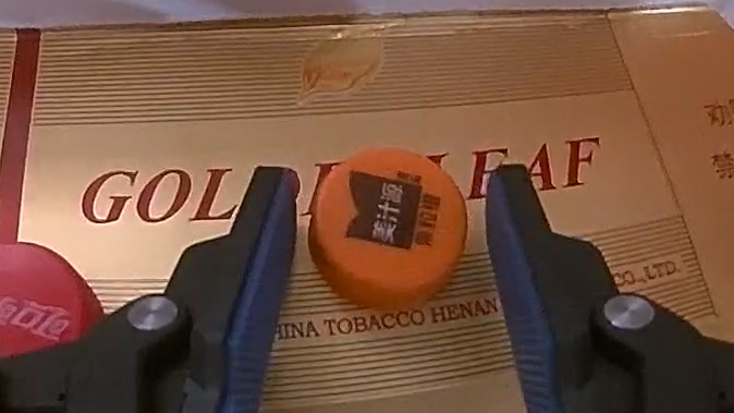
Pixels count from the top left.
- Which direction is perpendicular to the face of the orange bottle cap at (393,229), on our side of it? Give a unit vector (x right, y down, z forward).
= x=0.05, y=-0.33, z=-0.94
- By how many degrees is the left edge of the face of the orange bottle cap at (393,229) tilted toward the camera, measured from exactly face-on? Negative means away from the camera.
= 5
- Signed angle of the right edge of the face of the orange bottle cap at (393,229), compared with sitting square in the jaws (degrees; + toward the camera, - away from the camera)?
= -4
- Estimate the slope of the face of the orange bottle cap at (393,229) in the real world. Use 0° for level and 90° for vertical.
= 3 degrees
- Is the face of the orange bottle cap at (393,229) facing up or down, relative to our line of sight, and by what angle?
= Up by 17 degrees
